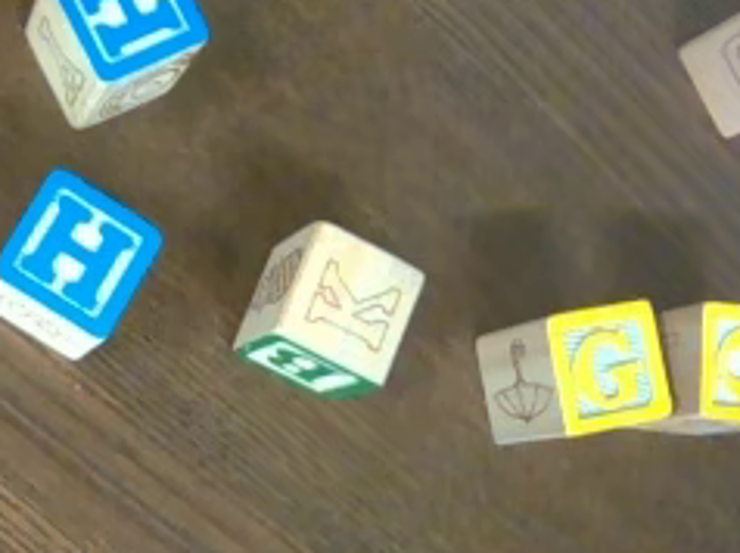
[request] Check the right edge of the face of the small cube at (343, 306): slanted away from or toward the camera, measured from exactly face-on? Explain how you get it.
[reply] Normal (right, down, forward): x=0.46, y=-0.22, z=-0.86
Result: Away.
